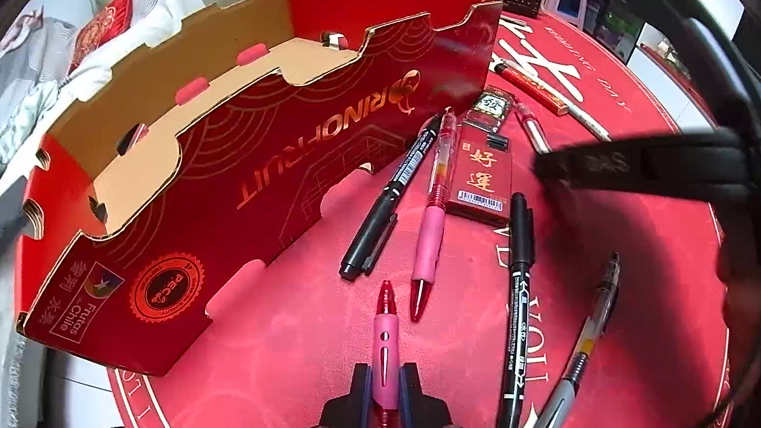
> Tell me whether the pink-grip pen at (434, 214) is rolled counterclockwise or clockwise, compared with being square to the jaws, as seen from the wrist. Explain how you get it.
Ends: upper (451, 107); lower (414, 322)
Axis, lower to upper (right, down, forward): (0.22, -0.81, 0.54)
Fingers: (0.00, 0.00, 1.00)
Result: clockwise
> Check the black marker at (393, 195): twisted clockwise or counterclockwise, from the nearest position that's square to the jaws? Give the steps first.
Ends: upper (441, 112); lower (347, 280)
Axis, lower to upper (right, down, forward): (0.41, -0.75, 0.51)
Fingers: (0.00, 0.00, 1.00)
Result: clockwise
